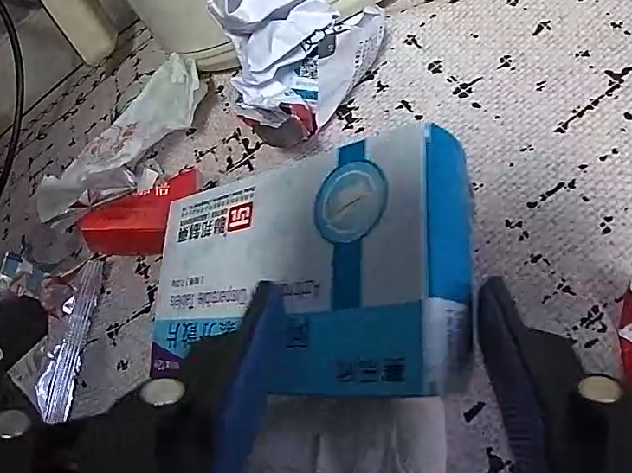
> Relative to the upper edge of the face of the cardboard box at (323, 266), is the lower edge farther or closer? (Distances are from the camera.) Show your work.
Normal (right, down, forward): (-0.66, -0.26, -0.70)
Result: closer
